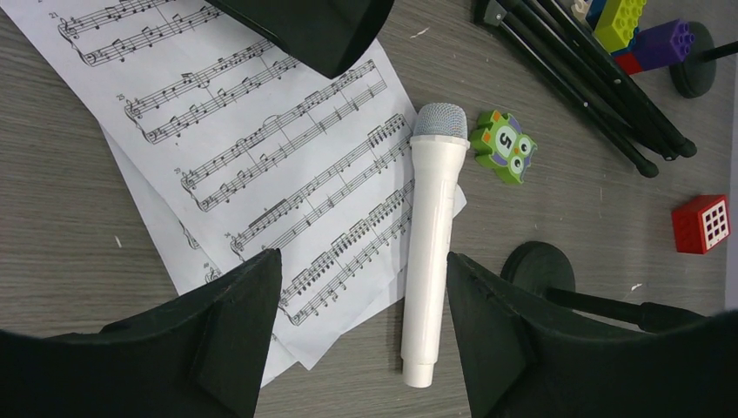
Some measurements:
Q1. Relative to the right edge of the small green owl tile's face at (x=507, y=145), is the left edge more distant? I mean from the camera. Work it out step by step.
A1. Normal (right, down, forward): [0.47, 0.00, -0.88]
Result: no

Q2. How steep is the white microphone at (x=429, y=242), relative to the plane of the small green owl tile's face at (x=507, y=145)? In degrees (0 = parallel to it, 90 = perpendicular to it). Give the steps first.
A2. Ends: upper (x=442, y=103); lower (x=416, y=387)
Axis, lower to upper (right, down, forward): [0.08, -1.00, -0.04]
Other normal: [0.47, 0.00, -0.88]
Result: 4°

